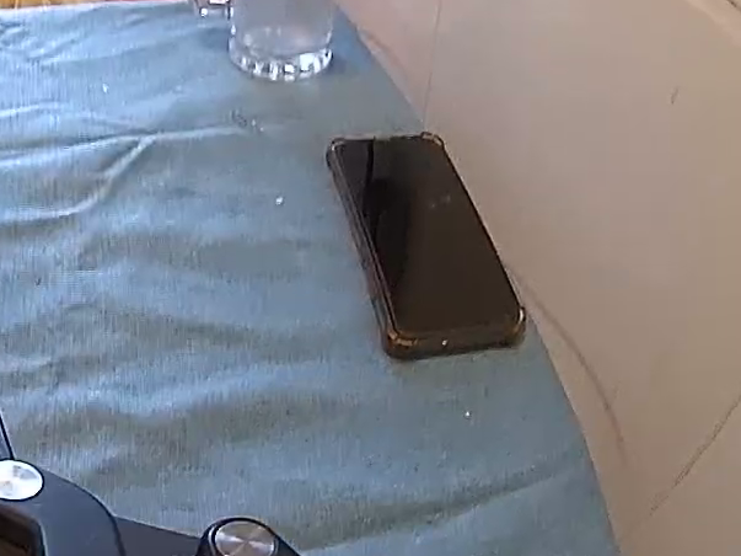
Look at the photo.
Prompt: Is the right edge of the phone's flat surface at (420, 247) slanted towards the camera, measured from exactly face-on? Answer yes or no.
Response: no

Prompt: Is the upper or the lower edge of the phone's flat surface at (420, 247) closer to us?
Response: the lower edge

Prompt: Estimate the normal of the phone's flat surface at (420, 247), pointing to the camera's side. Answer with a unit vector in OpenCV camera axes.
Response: x=0.17, y=-0.71, z=-0.68

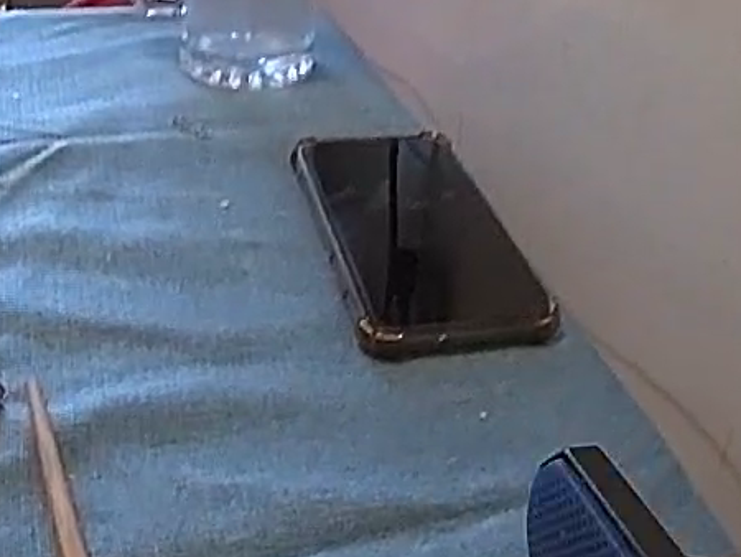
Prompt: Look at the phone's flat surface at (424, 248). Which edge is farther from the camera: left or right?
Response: the right edge

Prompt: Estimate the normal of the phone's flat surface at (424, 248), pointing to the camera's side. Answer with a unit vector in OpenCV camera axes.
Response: x=0.08, y=-0.83, z=-0.56

